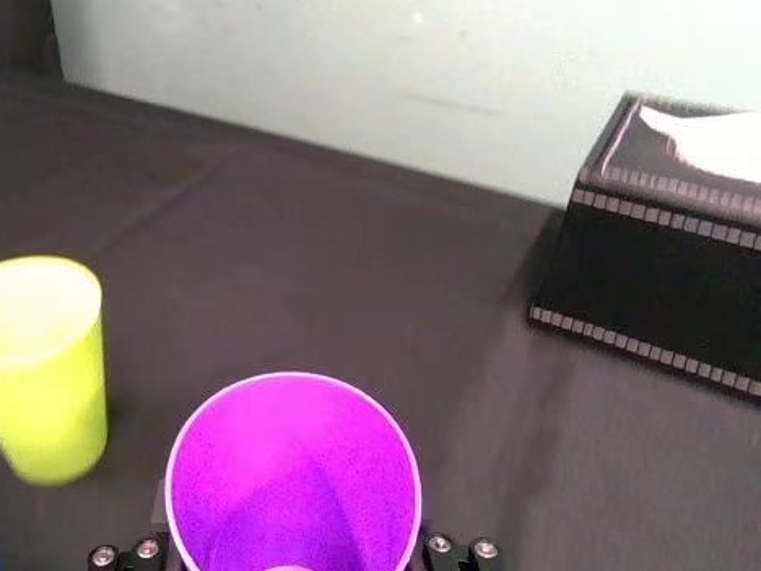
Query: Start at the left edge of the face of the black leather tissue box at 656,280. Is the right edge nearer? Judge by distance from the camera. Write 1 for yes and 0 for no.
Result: 1
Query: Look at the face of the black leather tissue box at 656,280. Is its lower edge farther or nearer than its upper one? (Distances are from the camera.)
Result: Farther.
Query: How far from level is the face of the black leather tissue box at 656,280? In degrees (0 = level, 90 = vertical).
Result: 89°.
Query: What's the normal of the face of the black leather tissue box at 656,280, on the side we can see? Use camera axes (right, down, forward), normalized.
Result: [-0.43, 0.52, -0.74]
